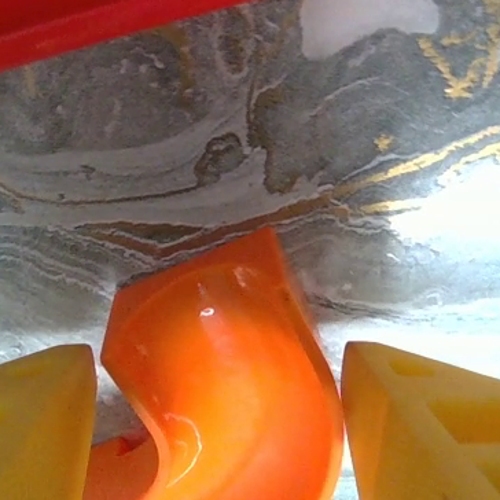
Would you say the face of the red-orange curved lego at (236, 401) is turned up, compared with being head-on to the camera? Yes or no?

No

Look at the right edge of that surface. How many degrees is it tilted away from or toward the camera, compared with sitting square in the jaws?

2 deg toward

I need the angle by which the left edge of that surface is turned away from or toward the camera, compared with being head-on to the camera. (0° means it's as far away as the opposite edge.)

0 deg

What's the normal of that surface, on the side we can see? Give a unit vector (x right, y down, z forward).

[0.02, 0.28, -0.96]

